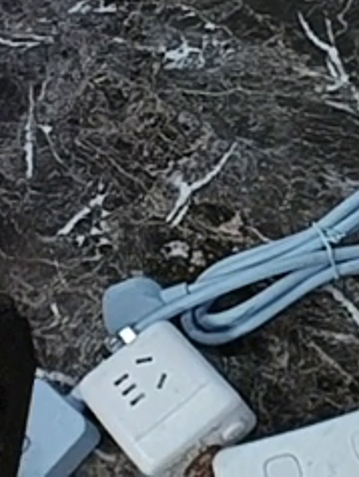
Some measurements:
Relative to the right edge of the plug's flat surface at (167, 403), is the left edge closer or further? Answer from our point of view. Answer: further
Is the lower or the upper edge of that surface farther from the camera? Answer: the upper edge
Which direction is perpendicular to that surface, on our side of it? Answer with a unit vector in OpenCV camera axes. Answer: (-0.25, -0.48, -0.84)
